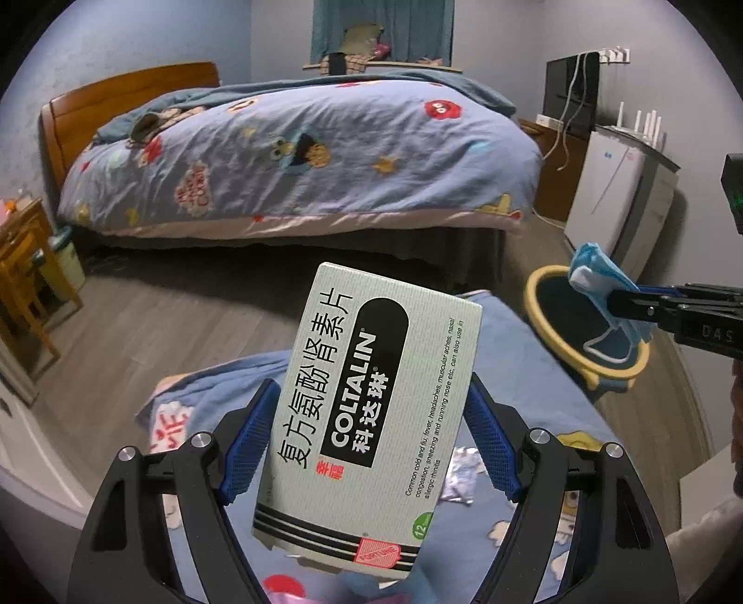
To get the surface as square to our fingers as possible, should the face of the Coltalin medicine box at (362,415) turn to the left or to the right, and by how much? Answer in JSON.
{"turn": "none", "degrees": 0}
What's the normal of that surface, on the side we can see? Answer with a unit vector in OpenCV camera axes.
(0.02, -0.33, -0.94)
